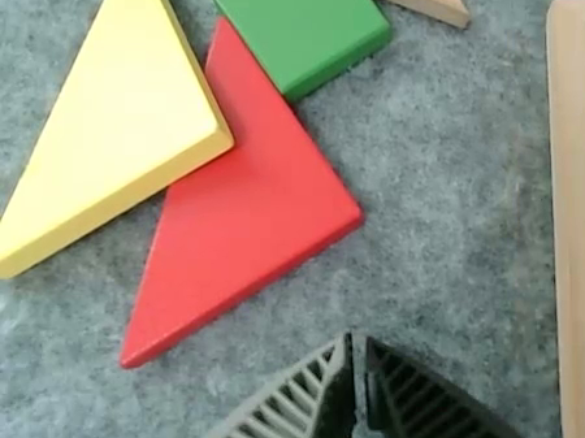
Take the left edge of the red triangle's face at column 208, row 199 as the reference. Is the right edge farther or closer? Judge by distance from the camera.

closer

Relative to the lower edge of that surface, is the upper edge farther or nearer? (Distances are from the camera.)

farther

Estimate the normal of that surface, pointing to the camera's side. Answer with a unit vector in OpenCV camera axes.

(-0.19, -0.32, -0.93)

